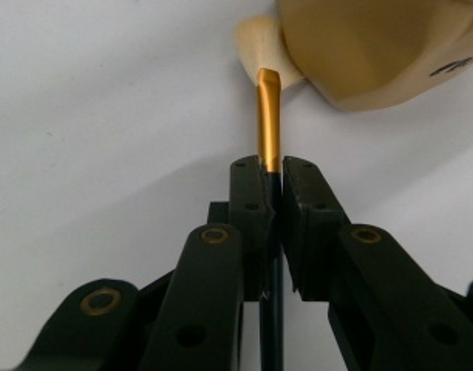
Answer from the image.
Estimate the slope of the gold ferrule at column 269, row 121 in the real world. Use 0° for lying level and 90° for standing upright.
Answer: 2°
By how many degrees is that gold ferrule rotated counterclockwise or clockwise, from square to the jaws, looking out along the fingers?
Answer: Counterclockwise by 1°
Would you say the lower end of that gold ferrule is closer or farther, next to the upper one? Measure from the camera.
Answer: Closer
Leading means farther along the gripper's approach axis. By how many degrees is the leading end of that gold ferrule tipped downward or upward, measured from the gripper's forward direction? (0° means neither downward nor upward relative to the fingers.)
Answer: Upward by 68°
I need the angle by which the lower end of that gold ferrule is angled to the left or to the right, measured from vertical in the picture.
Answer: To the right by 1°
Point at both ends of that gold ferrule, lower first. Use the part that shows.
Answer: column 270, row 172 and column 267, row 68
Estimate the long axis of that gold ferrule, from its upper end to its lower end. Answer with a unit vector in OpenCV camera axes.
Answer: [0.02, 1.00, -0.07]
